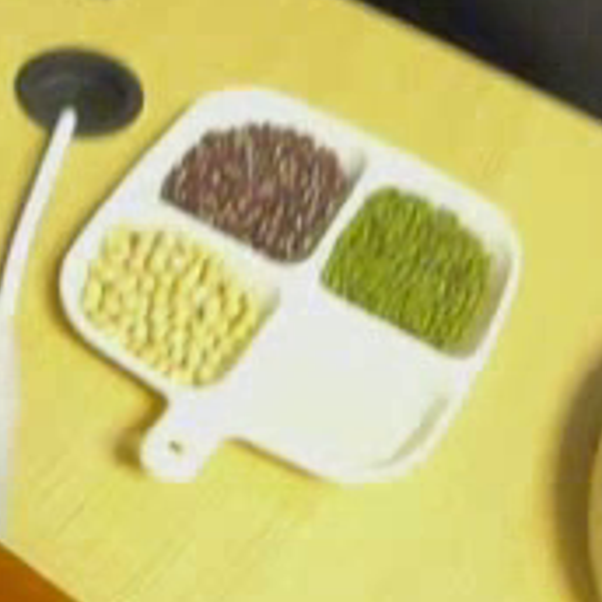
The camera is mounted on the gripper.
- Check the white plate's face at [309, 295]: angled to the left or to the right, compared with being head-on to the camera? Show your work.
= Normal (right, down, forward): [0.31, -0.51, -0.80]
Result: Right
